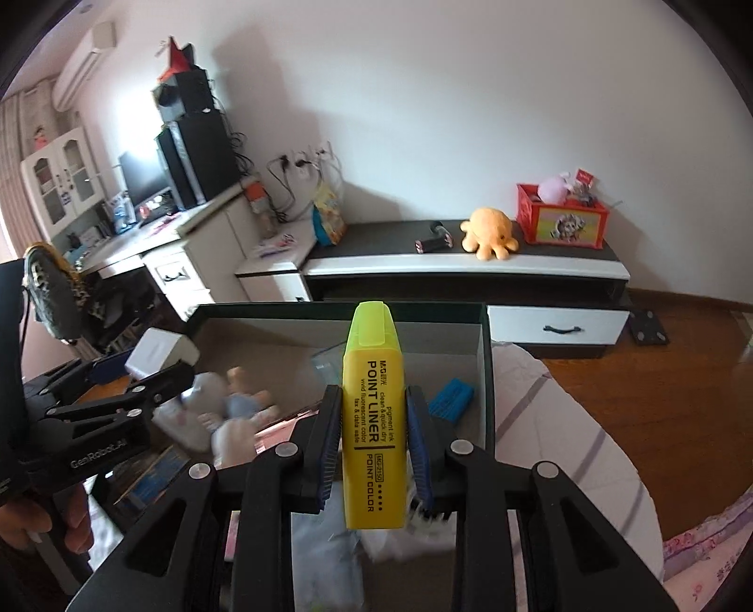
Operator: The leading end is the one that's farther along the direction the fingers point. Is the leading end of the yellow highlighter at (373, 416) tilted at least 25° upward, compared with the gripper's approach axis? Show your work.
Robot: Ends: upper (374, 301); lower (372, 529)
Axis, lower to upper (right, down, forward): [0.00, -0.83, 0.55]
Fingers: [-0.02, -0.20, 0.98]
Result: Yes
